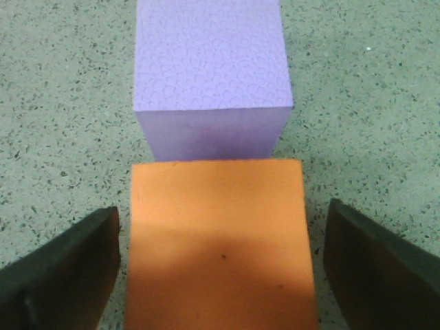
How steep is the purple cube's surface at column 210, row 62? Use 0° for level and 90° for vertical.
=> 0 degrees
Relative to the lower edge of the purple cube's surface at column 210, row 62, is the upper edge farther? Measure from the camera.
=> yes
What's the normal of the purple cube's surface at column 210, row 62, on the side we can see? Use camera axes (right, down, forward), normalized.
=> x=0.00, y=-0.33, z=-0.95
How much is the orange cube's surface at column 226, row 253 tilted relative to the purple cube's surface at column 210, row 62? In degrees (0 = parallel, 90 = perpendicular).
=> 4 degrees
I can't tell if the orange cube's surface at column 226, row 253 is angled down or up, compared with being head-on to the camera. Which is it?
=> up
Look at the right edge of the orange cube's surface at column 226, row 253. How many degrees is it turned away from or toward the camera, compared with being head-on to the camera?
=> 0 degrees
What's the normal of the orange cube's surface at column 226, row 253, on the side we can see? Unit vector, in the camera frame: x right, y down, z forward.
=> x=-0.02, y=-0.38, z=-0.92
